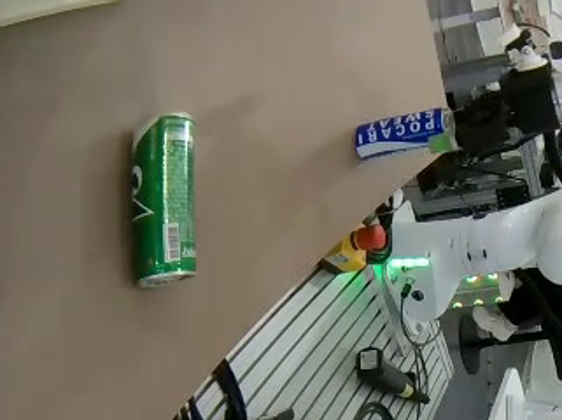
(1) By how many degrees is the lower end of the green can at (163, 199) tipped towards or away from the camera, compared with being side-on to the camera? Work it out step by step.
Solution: Ends: lower (163, 284); upper (167, 115)
Axis, upper to lower (right, down, forward): [0.03, 0.98, -0.21]
Result: 14° towards the camera
